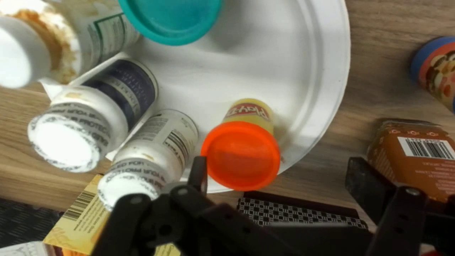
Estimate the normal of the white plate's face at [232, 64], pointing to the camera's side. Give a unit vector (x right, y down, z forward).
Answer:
x=-0.18, y=0.53, z=-0.83
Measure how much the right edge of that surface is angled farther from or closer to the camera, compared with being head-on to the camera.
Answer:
Closer by 10 degrees.
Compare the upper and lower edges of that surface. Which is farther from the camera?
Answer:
Lower.
